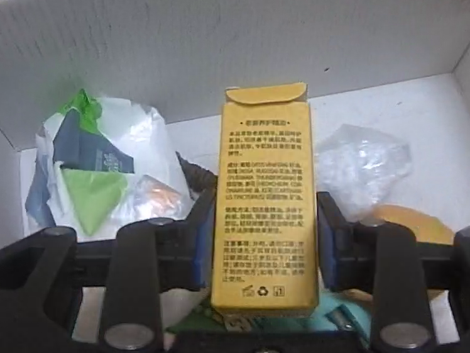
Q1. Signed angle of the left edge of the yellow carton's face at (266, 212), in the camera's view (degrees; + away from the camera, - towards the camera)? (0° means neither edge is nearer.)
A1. 2

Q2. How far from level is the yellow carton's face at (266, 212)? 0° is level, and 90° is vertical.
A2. 6°

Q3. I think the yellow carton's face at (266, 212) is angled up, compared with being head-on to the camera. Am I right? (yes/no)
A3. Yes

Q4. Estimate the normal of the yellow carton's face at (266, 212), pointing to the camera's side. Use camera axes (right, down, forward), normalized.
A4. x=-0.08, y=-0.41, z=-0.91

